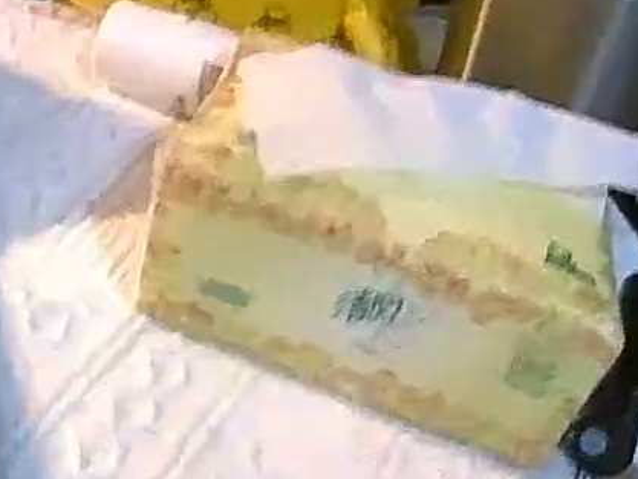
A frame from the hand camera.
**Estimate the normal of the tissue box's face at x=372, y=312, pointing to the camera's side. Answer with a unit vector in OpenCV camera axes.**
[-0.17, 0.49, -0.85]

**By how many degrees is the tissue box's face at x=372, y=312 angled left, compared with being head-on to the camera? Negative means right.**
9

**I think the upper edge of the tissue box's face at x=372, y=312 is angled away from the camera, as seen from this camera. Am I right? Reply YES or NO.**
NO

